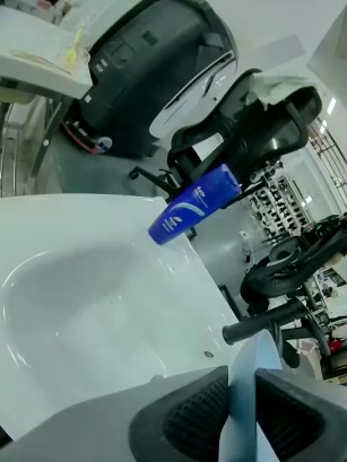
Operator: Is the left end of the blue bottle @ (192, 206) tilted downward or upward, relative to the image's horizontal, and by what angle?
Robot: 38° downward
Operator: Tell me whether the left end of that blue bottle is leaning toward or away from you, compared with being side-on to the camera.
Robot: away from me
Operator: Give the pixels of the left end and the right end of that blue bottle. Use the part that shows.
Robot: (152, 238) and (234, 175)
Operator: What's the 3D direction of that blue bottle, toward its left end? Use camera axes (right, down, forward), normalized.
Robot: [-0.67, 0.54, 0.51]
